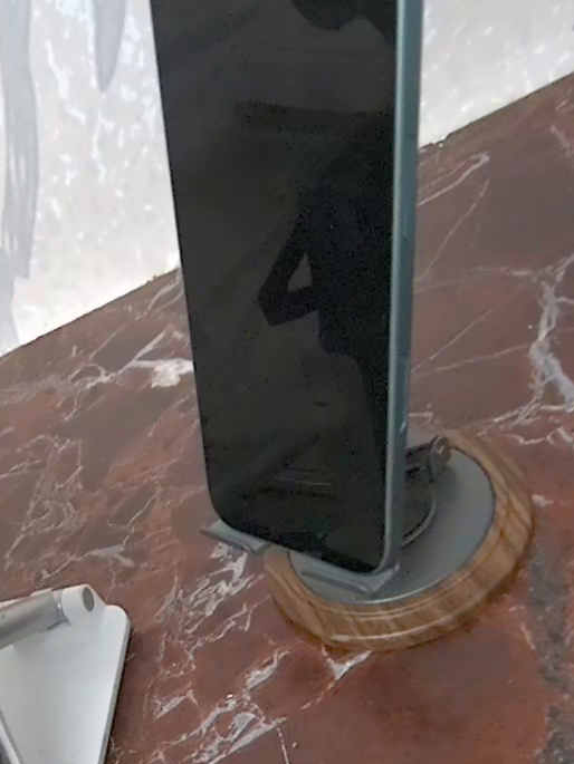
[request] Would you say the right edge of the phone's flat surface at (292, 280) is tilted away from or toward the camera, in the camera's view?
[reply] Toward
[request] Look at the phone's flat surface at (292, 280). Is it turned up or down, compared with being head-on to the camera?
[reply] Down
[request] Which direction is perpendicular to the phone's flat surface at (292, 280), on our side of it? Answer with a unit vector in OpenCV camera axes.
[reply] (-0.64, 0.29, -0.71)
